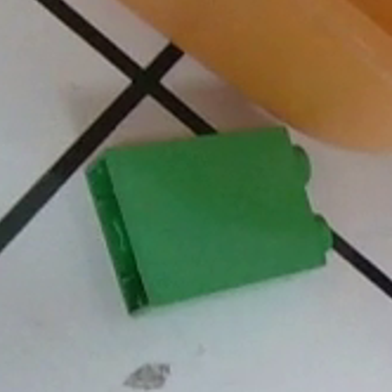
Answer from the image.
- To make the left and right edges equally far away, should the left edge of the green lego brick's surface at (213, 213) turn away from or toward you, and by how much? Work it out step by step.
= Normal (right, down, forward): [0.31, -0.24, -0.92]
Result: Turn it 19° away from me.
